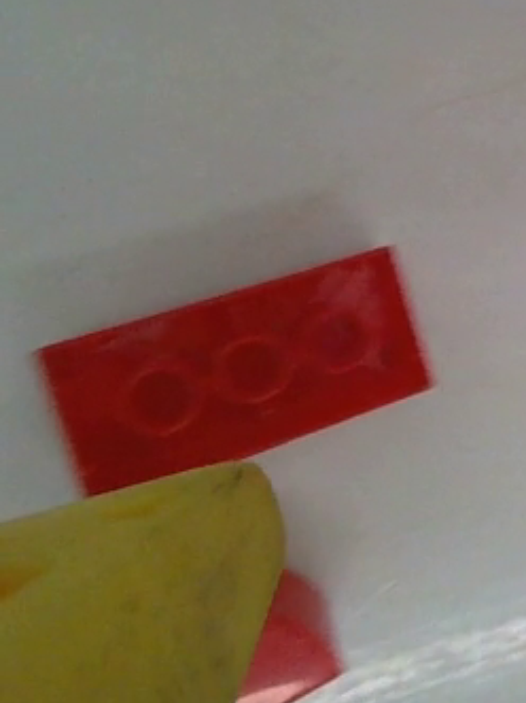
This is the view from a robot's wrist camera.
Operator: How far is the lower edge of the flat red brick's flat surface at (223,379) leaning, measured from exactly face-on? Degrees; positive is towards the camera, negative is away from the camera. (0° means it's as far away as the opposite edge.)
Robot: -7
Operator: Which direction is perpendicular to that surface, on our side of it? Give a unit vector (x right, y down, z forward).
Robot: (0.02, 0.09, -1.00)
